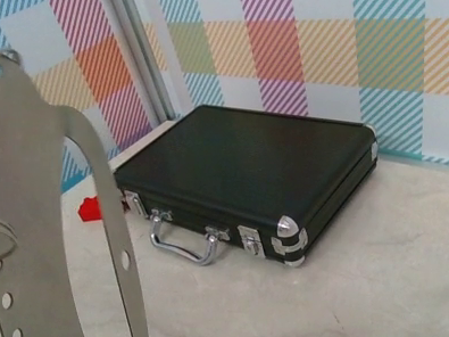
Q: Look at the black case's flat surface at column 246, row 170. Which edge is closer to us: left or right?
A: The right edge.
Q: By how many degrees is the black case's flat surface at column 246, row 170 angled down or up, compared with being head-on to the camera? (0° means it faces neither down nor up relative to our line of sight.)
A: 57 degrees up.
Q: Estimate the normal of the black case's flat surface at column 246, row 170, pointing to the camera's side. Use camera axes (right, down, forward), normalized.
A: [-0.26, -0.81, -0.52]
